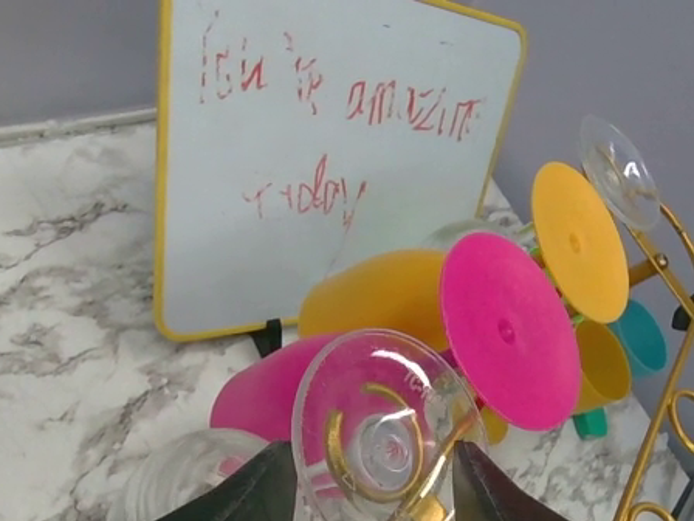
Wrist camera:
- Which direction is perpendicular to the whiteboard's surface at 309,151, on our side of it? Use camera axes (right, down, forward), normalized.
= (0.58, 0.38, -0.72)
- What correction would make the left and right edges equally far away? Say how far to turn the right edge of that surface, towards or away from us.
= turn it towards us by 34 degrees
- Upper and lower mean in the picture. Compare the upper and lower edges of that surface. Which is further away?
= lower
